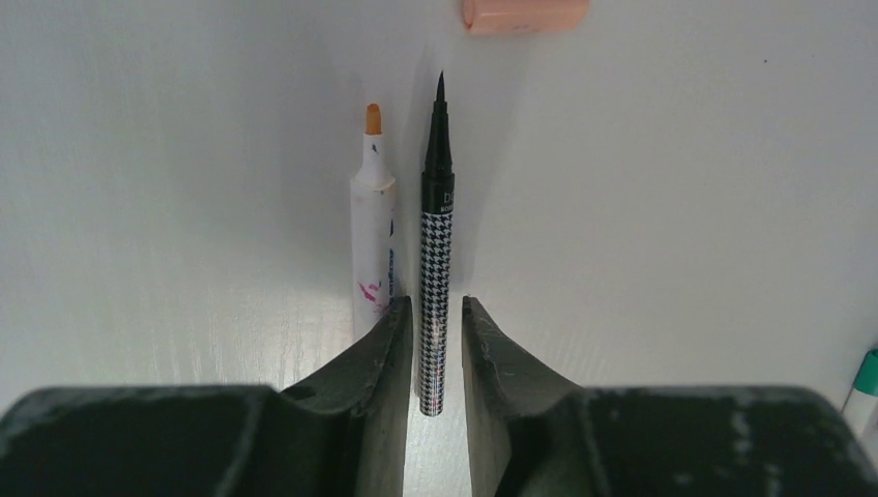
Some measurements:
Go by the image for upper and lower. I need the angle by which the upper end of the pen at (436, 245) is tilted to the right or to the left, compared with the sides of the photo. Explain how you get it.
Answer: Ends: upper (441, 73); lower (430, 415)
Result: 2 degrees right
